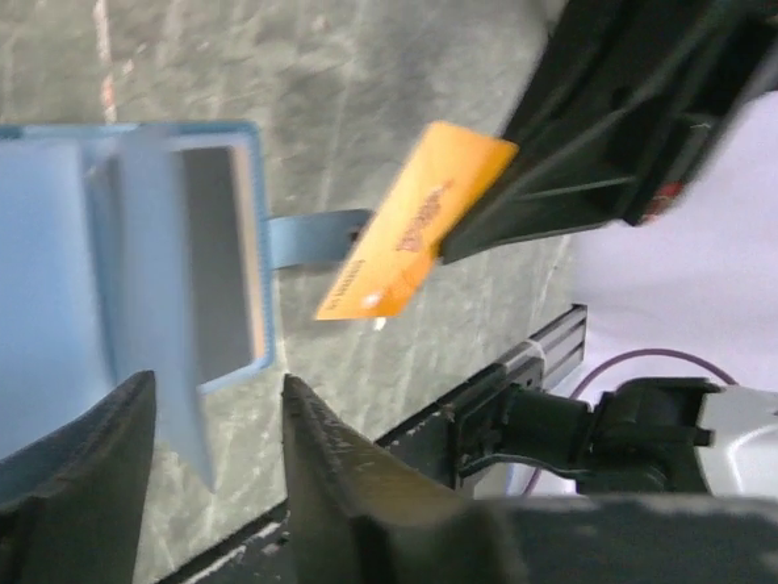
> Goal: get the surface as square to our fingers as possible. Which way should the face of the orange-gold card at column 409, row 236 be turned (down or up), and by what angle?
turn it 7 deg down
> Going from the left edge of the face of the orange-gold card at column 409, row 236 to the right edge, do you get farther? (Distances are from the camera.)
yes
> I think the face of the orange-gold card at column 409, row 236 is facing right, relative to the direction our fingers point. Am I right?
yes
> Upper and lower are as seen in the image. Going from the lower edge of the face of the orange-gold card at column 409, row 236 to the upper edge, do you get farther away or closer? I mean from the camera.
closer
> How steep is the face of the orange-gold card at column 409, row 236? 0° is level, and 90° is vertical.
33 deg
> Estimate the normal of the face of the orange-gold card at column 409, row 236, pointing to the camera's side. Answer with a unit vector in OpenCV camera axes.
x=0.60, y=0.59, z=-0.54
